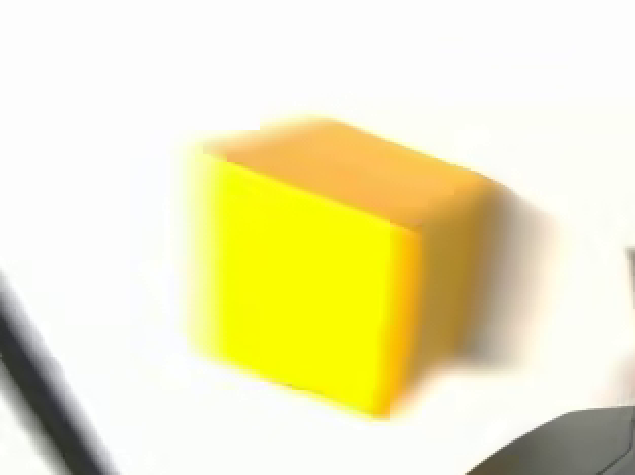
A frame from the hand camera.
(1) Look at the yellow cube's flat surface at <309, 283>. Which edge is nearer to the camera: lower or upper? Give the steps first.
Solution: Normal (right, down, forward): [-0.51, 0.30, -0.81]
Result: The upper edge.
